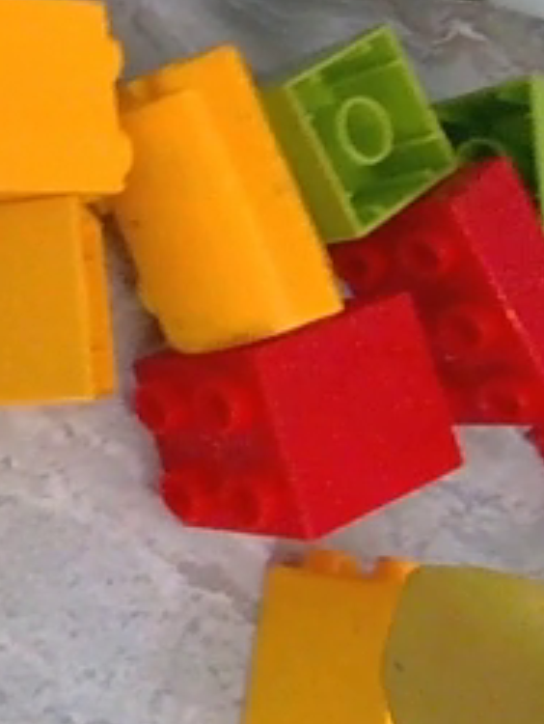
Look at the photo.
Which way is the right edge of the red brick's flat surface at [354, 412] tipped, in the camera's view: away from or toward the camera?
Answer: Away
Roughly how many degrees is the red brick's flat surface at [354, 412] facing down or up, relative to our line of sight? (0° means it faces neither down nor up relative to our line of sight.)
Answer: 3° up
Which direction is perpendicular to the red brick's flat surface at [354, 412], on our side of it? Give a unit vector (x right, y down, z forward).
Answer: [0.68, -0.06, -0.73]
